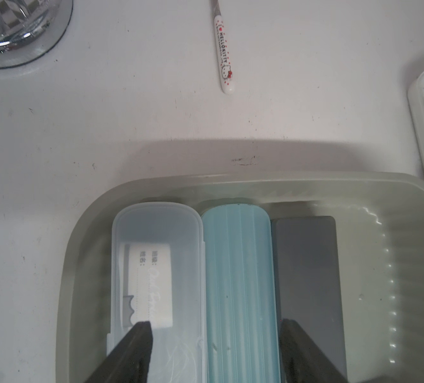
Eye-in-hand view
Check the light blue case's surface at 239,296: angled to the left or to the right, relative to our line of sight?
Right
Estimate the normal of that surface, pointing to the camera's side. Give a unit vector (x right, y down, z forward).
(0.44, -0.14, -0.89)
